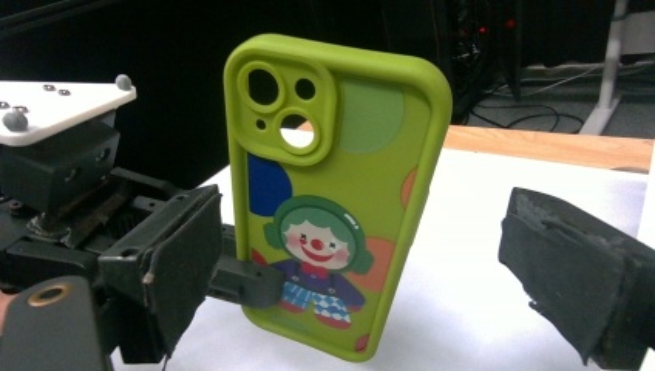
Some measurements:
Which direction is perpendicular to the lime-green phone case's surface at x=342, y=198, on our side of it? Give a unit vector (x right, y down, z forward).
[-0.29, 0.50, -0.82]
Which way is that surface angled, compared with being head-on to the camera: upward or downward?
Down.
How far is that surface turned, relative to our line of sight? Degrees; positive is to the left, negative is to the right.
17
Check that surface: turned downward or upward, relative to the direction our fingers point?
Down.
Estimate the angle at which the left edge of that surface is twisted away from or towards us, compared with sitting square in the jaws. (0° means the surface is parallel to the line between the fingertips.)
Away by 17°.
